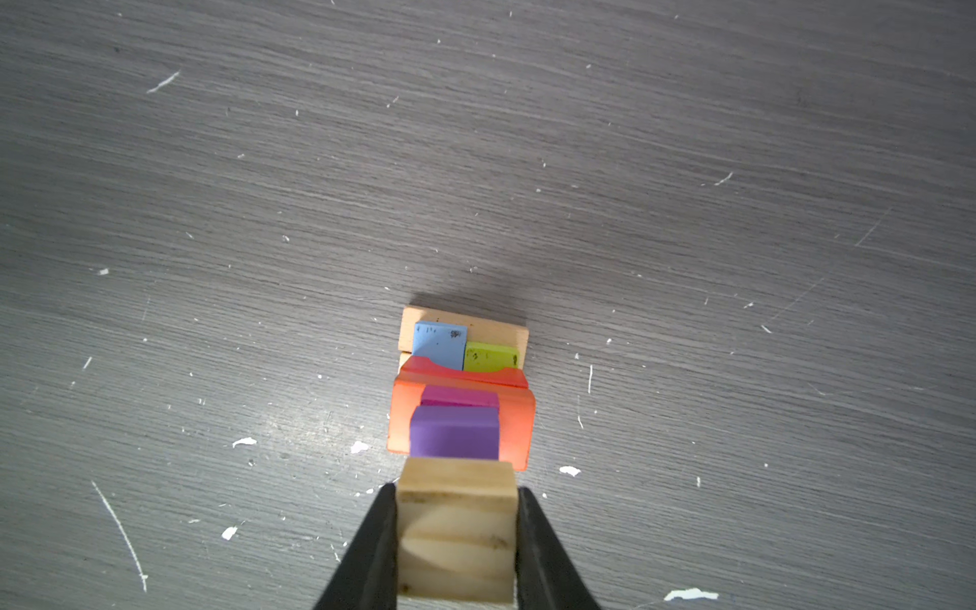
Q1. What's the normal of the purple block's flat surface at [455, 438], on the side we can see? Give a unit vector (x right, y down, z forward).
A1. (0.03, -0.08, -1.00)

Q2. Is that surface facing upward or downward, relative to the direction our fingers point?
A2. up

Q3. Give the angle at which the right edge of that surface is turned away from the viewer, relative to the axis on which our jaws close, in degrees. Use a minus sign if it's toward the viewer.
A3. -2

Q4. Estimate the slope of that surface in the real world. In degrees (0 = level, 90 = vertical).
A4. 9 degrees

